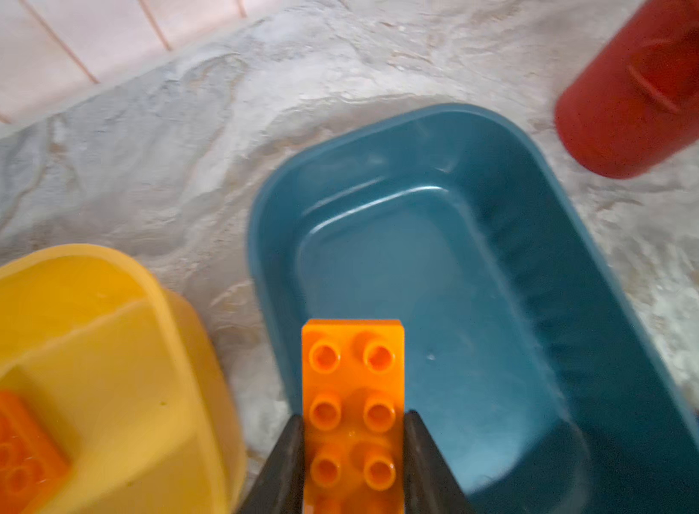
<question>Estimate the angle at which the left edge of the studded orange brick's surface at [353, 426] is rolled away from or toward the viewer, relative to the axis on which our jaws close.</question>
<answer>5° away.</answer>
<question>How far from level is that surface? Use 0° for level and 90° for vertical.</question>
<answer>10°.</answer>
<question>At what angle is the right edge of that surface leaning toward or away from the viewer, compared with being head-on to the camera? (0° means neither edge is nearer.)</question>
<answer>5° toward.</answer>
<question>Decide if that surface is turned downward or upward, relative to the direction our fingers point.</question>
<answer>Up.</answer>
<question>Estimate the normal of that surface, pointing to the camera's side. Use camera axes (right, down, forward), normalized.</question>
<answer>[-0.09, -0.16, -0.98]</answer>
